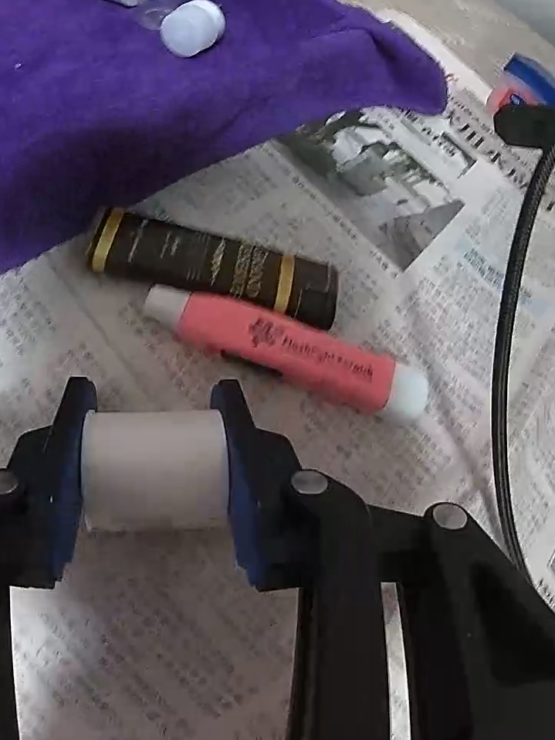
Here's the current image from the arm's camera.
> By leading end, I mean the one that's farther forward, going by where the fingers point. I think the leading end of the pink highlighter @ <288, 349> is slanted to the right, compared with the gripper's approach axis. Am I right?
No
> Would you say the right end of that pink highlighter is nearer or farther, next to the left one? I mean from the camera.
Farther
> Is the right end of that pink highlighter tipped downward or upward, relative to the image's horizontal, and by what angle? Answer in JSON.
{"direction": "down", "degrees": 22}
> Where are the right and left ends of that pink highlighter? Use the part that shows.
<427, 404> and <148, 293>
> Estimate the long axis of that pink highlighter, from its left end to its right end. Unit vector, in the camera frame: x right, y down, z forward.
[0.92, 0.37, 0.14]
